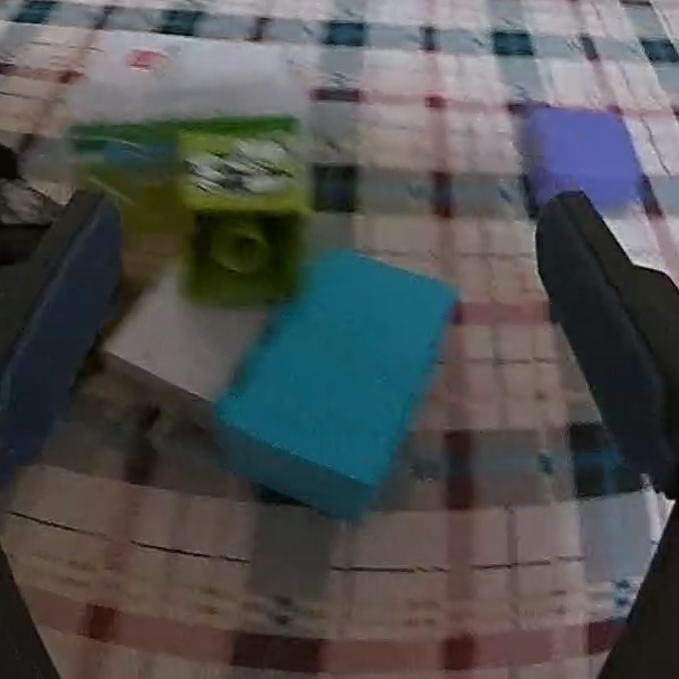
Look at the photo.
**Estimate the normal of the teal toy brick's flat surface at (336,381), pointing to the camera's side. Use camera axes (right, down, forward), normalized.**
x=0.04, y=-0.53, z=-0.85

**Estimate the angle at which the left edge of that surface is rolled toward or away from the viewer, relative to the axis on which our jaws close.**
2 degrees toward

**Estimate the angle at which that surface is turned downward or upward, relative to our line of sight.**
28 degrees up

